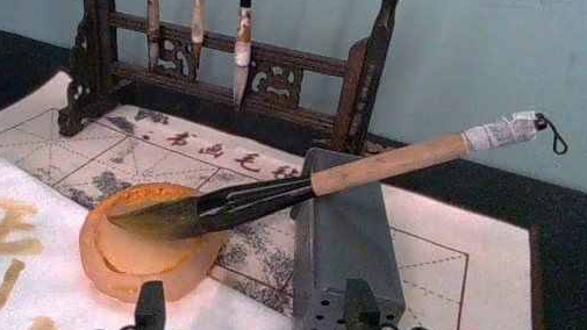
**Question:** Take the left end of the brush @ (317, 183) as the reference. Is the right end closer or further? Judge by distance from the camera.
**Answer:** Closer.

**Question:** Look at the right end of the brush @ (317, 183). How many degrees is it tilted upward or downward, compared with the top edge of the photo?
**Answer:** 15° up.

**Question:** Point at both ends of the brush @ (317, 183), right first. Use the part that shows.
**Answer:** (550, 119) and (113, 239)

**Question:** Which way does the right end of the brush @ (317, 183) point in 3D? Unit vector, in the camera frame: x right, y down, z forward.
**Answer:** (0.92, -0.28, -0.27)

